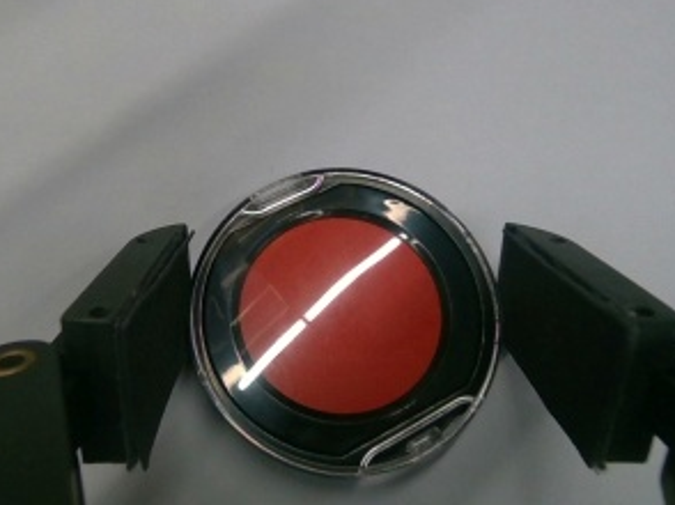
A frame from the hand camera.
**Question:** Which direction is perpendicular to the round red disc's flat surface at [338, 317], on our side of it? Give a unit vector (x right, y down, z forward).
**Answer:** [0.09, -0.37, -0.93]

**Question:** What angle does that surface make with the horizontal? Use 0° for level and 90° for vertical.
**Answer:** 1°

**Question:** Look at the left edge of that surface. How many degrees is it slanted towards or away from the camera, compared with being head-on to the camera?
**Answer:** 6° towards

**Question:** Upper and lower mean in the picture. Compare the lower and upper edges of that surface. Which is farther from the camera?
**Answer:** upper

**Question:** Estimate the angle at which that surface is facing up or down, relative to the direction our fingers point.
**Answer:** 42° up

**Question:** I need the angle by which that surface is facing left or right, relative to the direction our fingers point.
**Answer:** 1° right

